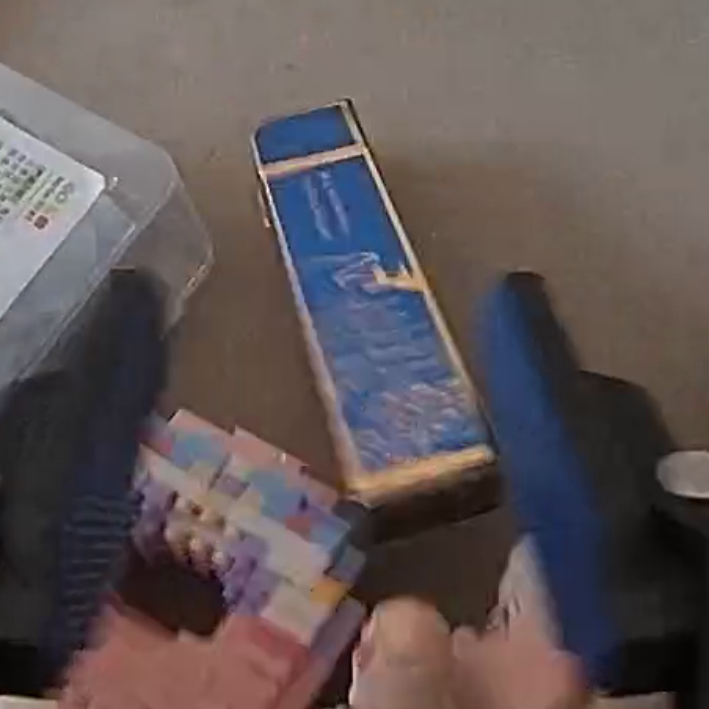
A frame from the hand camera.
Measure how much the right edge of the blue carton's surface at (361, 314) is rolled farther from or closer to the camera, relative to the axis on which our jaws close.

Closer to the camera by 3°.

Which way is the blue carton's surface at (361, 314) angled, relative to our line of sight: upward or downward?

Upward.

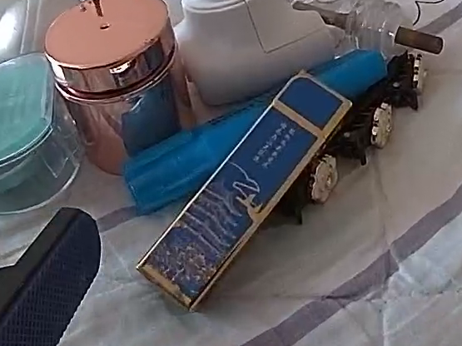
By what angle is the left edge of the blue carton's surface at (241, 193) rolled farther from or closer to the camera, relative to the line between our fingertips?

Closer to the camera by 4°.

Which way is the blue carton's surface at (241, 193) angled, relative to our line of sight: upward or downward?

Upward.

